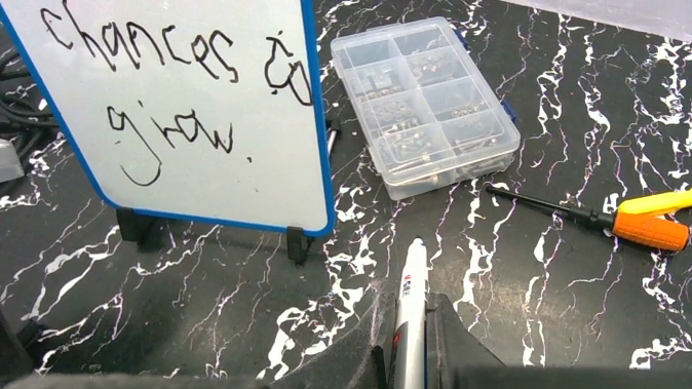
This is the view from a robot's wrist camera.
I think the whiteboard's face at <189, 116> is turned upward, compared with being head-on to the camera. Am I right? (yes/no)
No
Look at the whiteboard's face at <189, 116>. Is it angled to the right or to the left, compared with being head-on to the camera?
To the left
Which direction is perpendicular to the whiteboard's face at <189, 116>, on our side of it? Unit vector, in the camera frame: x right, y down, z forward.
x=-0.23, y=0.60, z=-0.76
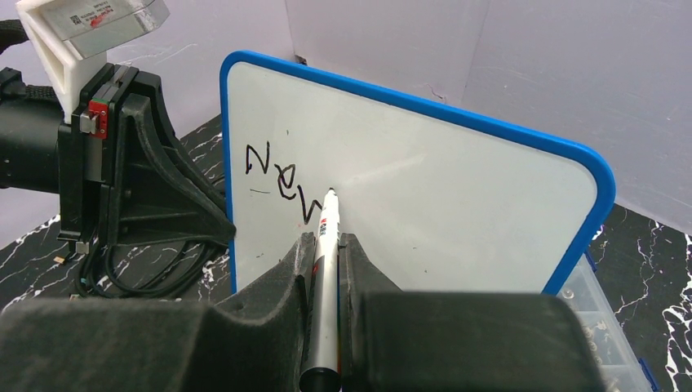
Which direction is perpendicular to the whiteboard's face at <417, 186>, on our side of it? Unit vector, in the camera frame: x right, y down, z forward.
x=-0.51, y=0.40, z=-0.76
